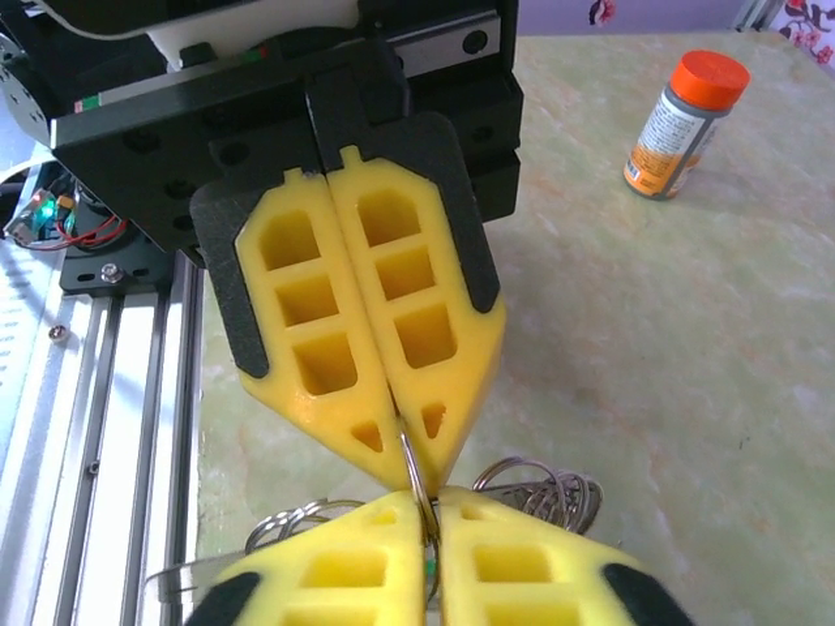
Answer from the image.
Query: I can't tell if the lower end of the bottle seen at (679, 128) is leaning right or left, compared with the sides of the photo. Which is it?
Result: Left.
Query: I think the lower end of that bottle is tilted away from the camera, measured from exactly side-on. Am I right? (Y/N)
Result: Y
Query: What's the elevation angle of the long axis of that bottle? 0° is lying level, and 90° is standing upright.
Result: 87°.
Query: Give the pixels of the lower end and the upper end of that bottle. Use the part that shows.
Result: (639, 192) and (725, 55)
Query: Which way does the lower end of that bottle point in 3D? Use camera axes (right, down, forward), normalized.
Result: [-0.12, 0.56, 0.82]
